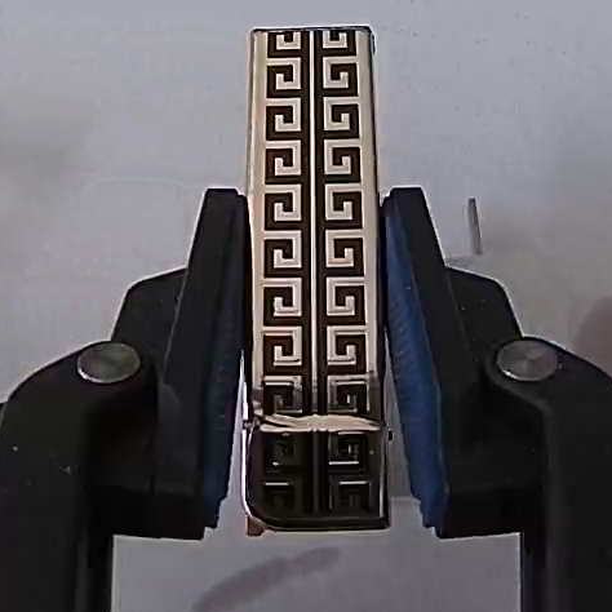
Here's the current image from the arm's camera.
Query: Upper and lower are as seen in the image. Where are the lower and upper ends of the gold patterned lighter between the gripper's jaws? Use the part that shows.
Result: (317, 529) and (314, 28)
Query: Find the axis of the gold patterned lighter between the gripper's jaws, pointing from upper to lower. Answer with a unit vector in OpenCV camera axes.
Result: (0.00, 0.98, -0.19)
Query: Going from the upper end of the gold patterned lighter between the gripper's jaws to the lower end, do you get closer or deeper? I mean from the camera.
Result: Closer.
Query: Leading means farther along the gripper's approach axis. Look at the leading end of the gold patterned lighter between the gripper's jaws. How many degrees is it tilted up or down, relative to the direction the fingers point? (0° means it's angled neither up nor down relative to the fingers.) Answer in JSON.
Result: {"direction": "up", "degrees": 43}
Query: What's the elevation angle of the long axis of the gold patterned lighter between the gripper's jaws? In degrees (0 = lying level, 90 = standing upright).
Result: 3°.
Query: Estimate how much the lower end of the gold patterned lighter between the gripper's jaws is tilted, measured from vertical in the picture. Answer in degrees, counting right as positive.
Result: 0
